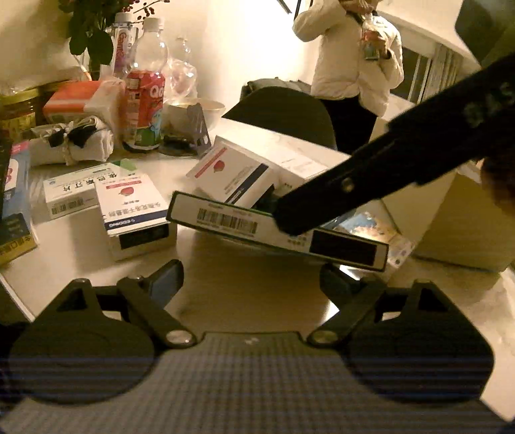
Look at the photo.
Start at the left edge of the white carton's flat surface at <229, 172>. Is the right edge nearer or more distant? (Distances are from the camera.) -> Nearer
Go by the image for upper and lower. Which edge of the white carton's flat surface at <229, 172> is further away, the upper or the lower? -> The upper edge
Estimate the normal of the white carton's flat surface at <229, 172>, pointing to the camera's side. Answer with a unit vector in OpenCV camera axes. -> x=-0.27, y=-0.45, z=-0.85
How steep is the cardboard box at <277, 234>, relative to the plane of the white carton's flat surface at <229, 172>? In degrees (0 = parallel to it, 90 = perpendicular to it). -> 21 degrees
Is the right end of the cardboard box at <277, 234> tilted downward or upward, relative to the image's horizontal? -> Downward
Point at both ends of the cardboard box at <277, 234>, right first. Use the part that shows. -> <386, 260> and <169, 206>
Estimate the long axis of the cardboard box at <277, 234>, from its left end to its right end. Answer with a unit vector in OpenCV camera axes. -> x=0.97, y=0.25, z=-0.02
